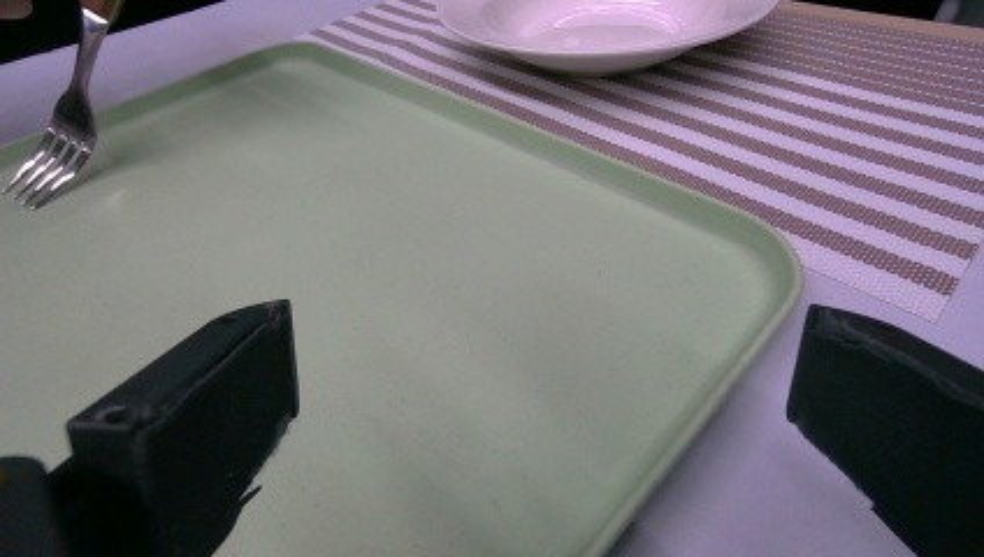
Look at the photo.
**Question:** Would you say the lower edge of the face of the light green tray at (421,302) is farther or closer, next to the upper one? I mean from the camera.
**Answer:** Closer.

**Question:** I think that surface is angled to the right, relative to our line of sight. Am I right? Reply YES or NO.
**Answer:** NO

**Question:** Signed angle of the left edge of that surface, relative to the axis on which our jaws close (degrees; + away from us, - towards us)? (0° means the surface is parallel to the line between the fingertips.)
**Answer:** 7

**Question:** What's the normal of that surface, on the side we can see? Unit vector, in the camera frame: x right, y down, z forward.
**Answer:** (-0.11, -0.69, -0.72)

